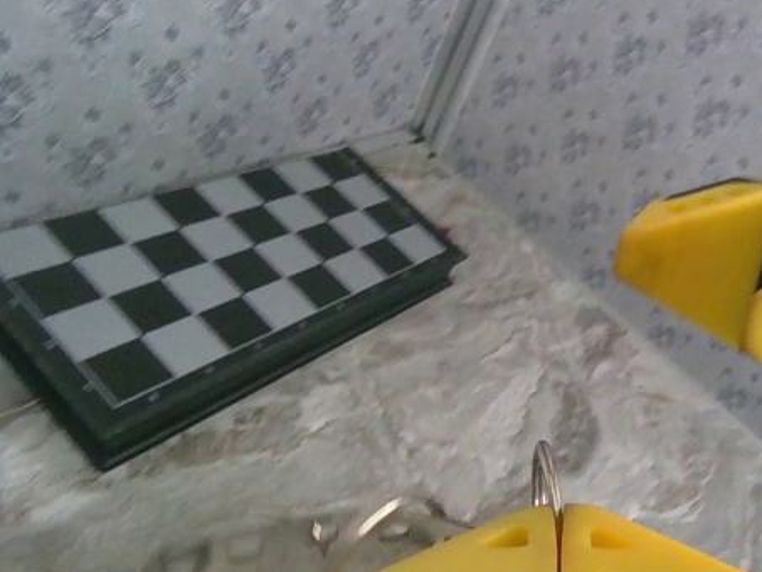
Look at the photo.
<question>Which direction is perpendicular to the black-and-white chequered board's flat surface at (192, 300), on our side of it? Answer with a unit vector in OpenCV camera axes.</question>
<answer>x=0.29, y=-0.67, z=-0.68</answer>
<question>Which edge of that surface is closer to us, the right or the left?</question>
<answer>Left</answer>
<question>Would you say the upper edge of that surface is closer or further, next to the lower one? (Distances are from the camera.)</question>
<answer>Further</answer>
